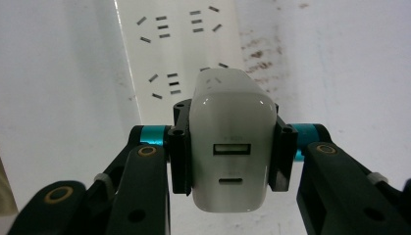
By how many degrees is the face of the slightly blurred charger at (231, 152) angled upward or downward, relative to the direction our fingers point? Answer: Downward by 1 deg
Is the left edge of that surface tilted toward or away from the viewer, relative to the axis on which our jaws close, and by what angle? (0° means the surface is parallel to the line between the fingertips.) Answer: 0 deg
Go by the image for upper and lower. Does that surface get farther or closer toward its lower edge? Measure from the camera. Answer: Farther
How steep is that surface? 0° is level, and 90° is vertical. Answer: 12 deg
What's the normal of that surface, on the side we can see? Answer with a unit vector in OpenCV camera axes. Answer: [0.02, 0.32, -0.95]
